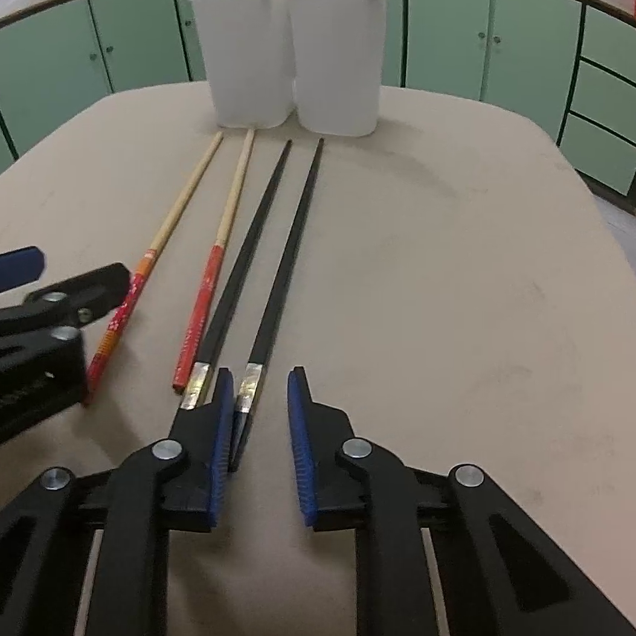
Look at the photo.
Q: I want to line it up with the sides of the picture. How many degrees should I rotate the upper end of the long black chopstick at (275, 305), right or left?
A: turn it 16° left
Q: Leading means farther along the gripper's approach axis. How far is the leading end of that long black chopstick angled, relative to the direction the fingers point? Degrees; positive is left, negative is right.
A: -17
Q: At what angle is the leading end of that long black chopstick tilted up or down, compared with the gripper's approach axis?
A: 33° up
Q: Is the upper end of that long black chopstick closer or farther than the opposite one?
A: farther
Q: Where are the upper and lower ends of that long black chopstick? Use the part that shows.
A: (322, 138) and (225, 471)
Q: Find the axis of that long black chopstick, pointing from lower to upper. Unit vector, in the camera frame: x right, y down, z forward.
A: [0.14, -0.77, 0.62]
